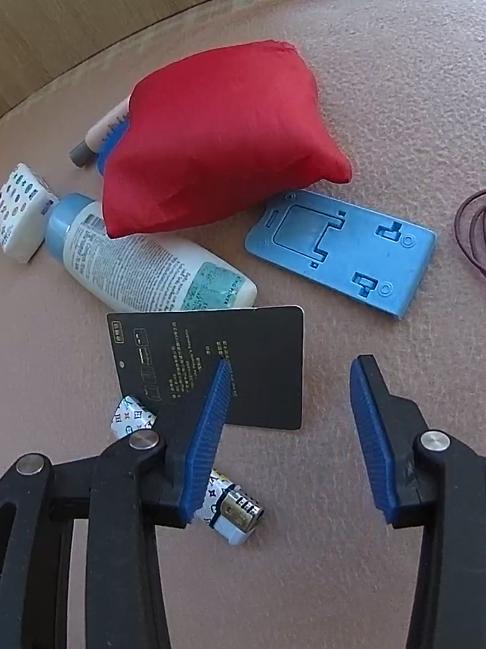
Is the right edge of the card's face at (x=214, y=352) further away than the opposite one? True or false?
False.
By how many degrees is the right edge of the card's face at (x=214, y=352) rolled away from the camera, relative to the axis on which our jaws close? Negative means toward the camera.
-22
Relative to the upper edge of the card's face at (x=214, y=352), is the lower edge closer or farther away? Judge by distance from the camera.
Farther away.
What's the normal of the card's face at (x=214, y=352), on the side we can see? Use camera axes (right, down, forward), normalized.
[-0.47, 0.27, -0.84]
